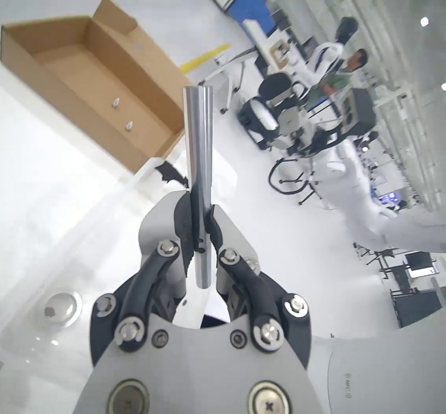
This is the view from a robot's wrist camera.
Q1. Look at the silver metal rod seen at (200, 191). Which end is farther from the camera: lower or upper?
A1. Lower

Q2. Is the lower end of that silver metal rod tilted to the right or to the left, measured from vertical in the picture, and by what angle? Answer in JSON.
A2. {"direction": "right", "degrees": 1}

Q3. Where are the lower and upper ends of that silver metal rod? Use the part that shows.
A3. (202, 288) and (198, 85)

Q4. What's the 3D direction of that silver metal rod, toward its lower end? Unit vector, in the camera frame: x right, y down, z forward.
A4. [-0.03, 0.89, 0.45]

